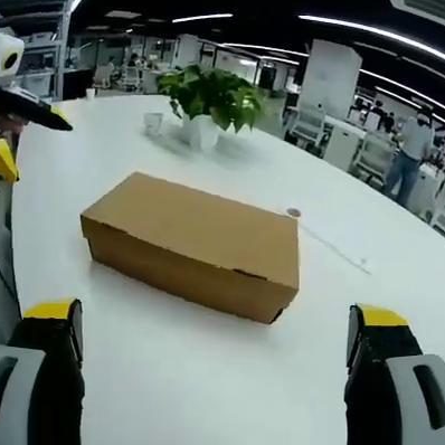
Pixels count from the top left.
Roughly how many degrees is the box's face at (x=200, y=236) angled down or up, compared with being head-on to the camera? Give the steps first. Normal (right, down, forward): (0.19, -0.79, -0.59)
Result: up by 49°
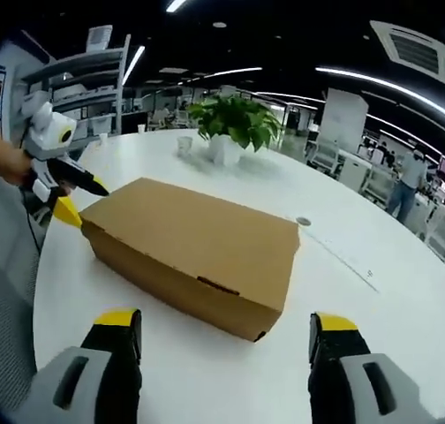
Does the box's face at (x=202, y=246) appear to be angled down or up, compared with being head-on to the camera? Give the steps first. Normal (right, down, forward): (0.11, -0.85, -0.52)
Result: up
